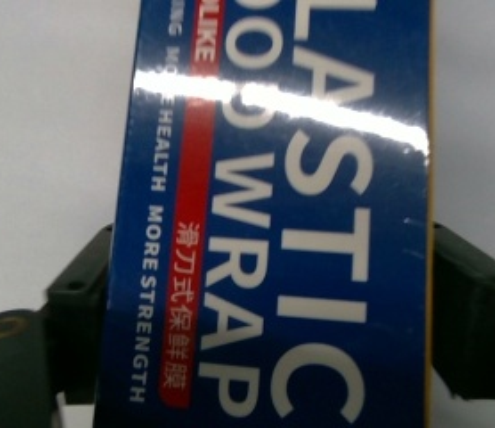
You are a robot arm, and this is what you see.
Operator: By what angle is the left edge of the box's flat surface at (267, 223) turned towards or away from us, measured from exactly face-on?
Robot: 2° away
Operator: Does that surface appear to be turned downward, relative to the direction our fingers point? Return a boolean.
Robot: false
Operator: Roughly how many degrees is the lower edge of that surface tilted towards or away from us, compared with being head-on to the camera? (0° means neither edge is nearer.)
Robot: 3° towards
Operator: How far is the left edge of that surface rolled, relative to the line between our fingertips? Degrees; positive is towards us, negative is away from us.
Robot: -7
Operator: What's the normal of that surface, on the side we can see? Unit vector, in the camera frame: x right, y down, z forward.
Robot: x=-0.08, y=-0.08, z=-0.99
